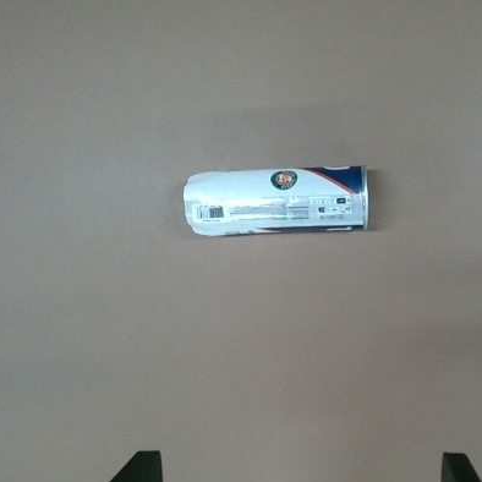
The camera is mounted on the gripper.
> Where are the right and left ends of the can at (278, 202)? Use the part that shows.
(367, 197) and (185, 207)
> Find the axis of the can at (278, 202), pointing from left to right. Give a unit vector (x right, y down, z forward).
(0.97, -0.06, -0.22)
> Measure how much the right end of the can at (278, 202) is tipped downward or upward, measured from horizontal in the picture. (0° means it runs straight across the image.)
3 degrees upward
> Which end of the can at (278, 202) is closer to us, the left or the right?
the right end
